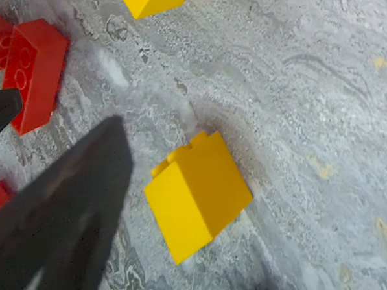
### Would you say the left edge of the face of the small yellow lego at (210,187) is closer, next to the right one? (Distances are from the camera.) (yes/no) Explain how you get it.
Normal (right, down, forward): [0.49, -0.36, -0.80]
Result: Yes

